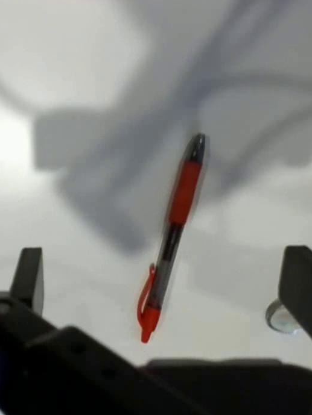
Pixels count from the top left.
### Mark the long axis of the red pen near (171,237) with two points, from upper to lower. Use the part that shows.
(200,133) and (141,341)

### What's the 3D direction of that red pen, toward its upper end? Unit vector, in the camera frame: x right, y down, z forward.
[0.24, -0.93, -0.26]

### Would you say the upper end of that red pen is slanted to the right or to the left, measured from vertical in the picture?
to the right

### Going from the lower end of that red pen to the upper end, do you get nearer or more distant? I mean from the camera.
nearer

